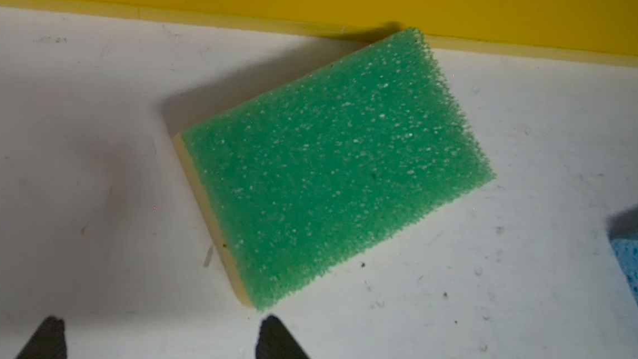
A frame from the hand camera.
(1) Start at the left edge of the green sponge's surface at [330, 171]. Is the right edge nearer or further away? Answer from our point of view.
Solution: further away
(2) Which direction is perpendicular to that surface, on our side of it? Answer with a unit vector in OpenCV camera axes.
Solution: (0.50, -0.06, -0.86)
